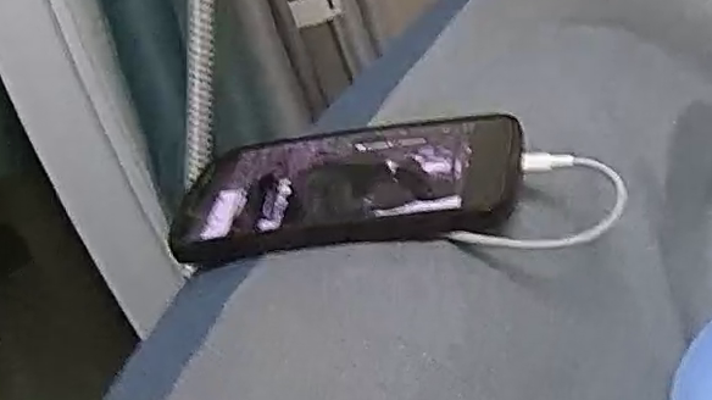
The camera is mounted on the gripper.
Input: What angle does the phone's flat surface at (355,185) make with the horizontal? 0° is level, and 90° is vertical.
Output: 10 deg.
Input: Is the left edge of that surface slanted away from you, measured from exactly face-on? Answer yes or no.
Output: Yes.
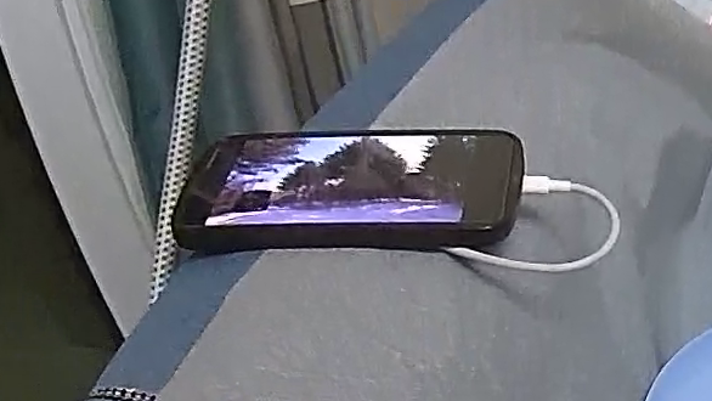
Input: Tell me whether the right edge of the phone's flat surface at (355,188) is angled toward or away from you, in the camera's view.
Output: Toward.
